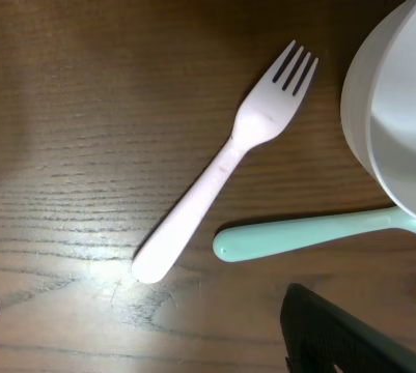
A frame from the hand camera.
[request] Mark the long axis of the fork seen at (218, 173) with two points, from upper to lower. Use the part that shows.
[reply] (309, 51) and (138, 279)
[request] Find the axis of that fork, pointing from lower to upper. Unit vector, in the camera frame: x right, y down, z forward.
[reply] (0.58, -0.78, -0.24)
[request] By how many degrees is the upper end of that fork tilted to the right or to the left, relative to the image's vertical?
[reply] Right by 37 degrees.
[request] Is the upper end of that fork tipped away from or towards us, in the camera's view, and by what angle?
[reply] Towards by 13 degrees.
